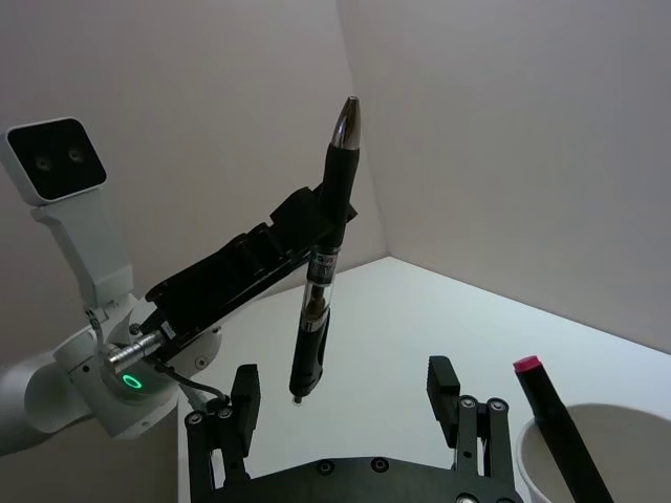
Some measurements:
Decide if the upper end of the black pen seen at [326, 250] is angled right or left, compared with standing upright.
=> right
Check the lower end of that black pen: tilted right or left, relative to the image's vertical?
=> left
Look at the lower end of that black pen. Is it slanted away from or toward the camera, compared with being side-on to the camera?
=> away
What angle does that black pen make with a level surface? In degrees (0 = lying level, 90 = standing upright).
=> 64 degrees
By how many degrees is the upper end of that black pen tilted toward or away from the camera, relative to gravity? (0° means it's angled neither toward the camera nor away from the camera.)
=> toward by 16 degrees
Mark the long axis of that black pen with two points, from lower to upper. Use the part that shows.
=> [300, 404] and [353, 97]
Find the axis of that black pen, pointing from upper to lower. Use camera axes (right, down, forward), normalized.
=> (-0.16, 0.86, 0.49)
